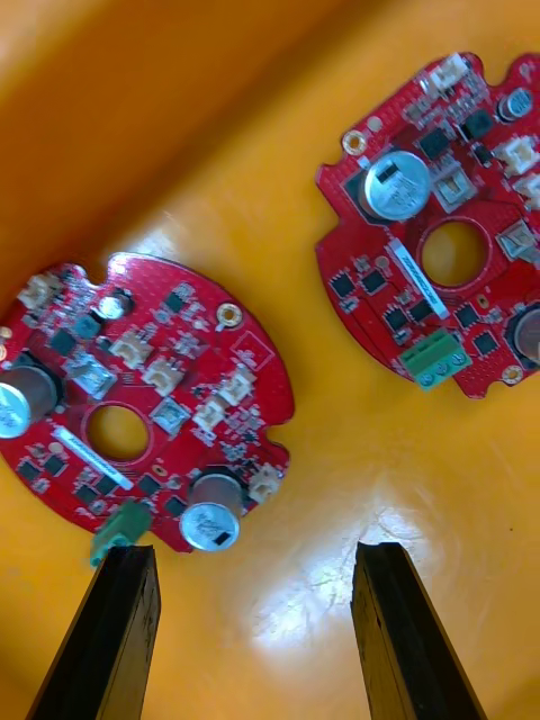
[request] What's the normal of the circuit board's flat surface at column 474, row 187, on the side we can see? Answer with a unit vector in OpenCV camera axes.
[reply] (-0.08, 0.30, -0.95)
